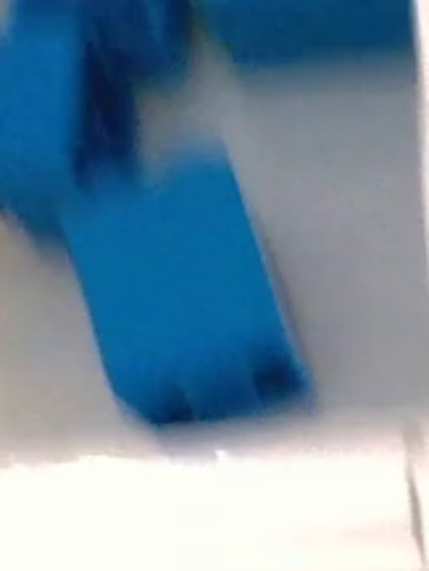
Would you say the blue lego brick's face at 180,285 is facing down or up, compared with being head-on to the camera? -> Up.
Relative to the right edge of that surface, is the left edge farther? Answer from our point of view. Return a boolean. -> True
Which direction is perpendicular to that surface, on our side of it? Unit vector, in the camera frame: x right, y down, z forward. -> [-0.26, -0.40, -0.88]
